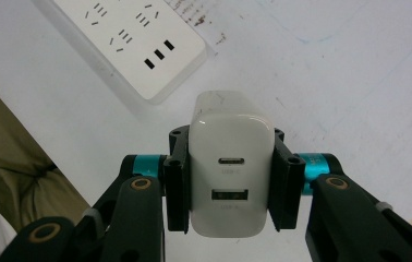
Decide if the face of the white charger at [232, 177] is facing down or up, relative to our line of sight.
down
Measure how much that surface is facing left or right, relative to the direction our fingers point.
1° left
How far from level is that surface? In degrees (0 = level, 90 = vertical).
21°
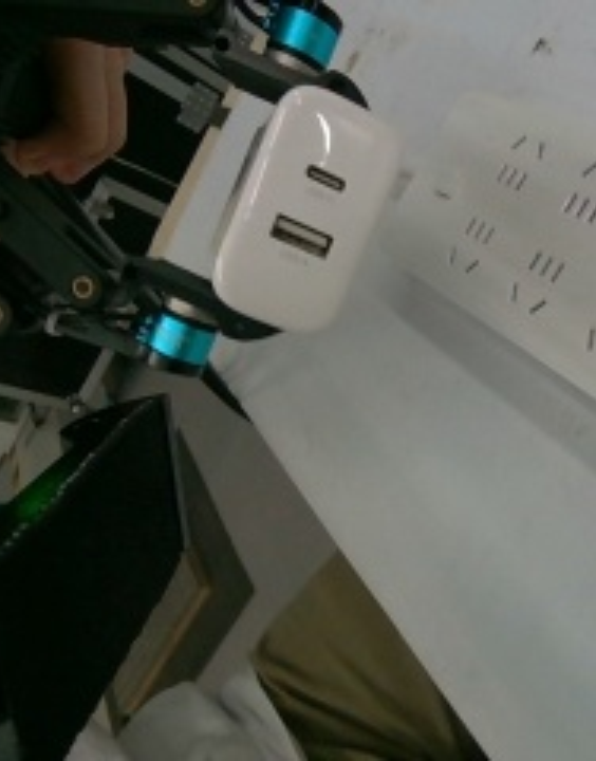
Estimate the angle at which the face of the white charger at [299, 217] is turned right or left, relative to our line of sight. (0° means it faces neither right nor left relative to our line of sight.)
1° left
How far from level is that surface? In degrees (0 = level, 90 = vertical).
59°
